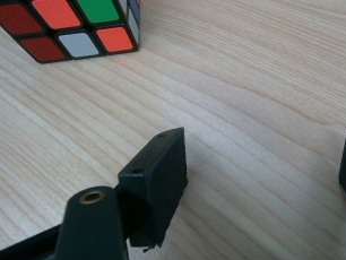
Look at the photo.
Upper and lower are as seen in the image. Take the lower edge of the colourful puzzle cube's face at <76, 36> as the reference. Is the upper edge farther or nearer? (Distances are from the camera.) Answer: Nearer
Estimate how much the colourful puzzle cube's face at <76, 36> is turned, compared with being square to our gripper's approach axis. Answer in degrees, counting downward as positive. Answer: 44
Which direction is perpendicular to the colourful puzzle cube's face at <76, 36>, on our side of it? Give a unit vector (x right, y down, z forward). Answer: x=0.04, y=0.86, z=-0.50
